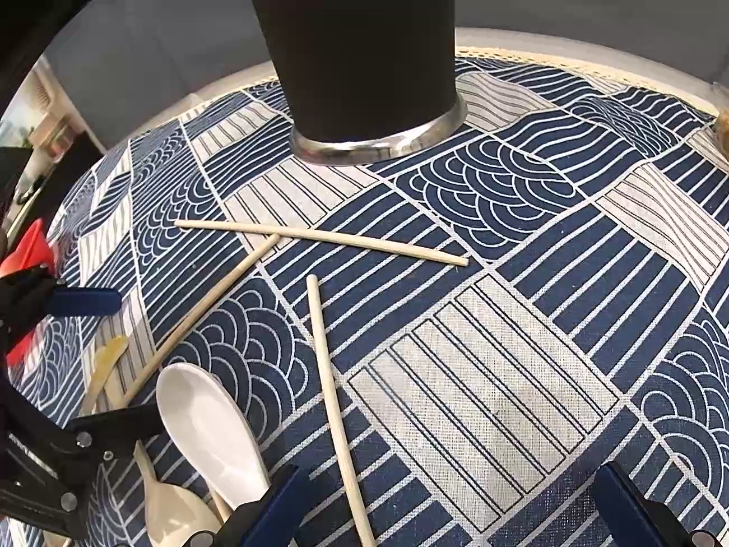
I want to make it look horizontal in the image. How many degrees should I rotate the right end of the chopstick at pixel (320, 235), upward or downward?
turn it 8° up
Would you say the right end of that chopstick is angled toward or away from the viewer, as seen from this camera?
toward
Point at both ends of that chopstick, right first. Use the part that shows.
(468, 263) and (174, 224)
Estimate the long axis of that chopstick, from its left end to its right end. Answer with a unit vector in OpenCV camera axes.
[0.90, 0.19, -0.40]
